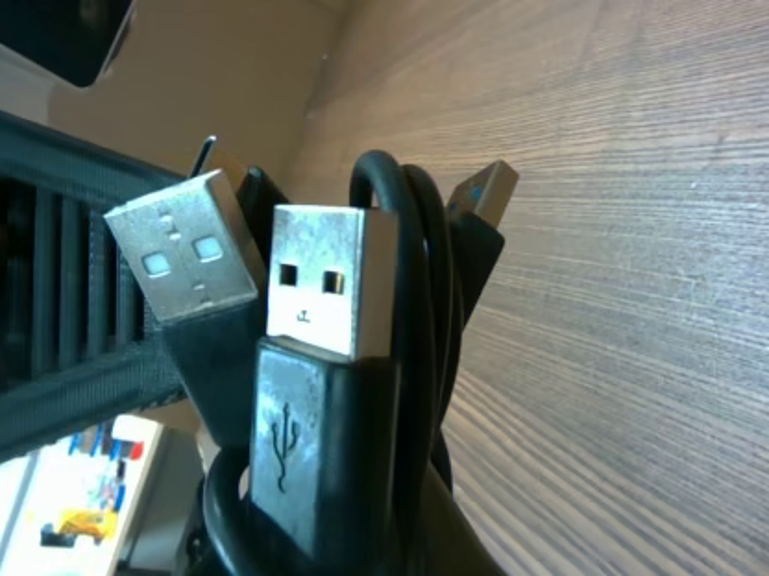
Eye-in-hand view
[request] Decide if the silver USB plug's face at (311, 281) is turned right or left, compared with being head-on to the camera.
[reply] Left
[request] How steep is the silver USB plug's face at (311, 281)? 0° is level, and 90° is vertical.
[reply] 24°
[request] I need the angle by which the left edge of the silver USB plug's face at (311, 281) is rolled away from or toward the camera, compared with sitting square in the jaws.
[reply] 44° away from the camera
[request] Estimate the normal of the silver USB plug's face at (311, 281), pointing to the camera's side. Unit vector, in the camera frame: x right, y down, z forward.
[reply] x=-0.66, y=-0.12, z=-0.74
